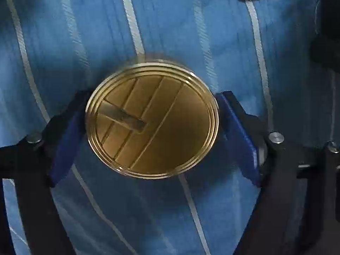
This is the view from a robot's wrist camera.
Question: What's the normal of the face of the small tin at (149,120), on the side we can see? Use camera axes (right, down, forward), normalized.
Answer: x=0.11, y=0.40, z=-0.91

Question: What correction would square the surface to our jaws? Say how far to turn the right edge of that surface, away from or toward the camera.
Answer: turn it toward the camera by 1 deg

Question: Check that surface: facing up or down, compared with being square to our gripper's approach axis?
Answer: up

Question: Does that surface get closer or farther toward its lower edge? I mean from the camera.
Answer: farther

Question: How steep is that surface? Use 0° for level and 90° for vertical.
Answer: 3 deg

